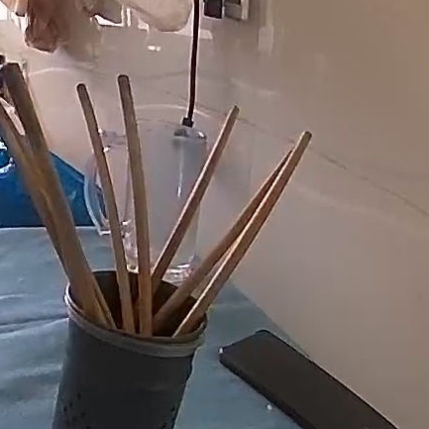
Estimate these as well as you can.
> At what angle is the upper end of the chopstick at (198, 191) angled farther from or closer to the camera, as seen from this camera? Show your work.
Ends: upper (236, 105); lower (156, 276)
Axis, lower to upper (right, down, forward): [0.47, -0.86, 0.21]
Result: Farther from the camera by 13°.
